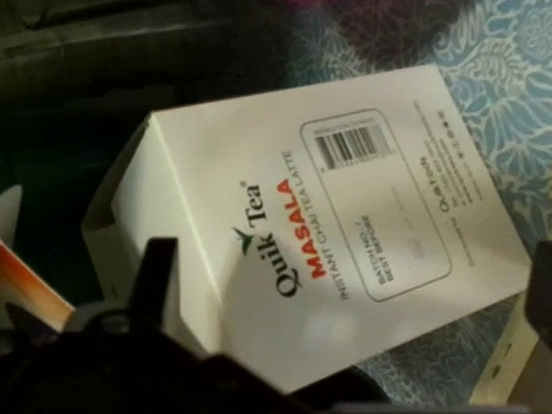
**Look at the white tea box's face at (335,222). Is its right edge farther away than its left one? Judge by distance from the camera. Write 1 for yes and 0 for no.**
1

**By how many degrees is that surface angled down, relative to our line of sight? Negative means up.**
-21

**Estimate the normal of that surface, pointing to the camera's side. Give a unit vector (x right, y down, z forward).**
[0.41, -0.33, -0.85]

